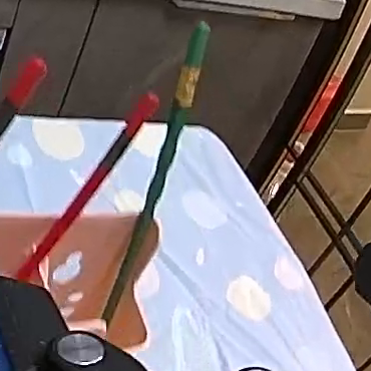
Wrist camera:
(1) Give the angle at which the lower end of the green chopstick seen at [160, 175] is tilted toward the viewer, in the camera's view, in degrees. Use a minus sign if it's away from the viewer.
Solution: -17
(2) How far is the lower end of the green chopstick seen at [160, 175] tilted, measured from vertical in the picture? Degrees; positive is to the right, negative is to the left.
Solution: -18
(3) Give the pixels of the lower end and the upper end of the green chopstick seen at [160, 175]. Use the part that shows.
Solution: [104, 324] and [202, 21]
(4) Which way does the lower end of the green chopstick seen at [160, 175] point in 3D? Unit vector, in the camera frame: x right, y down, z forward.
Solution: x=-0.31, y=0.91, z=0.28
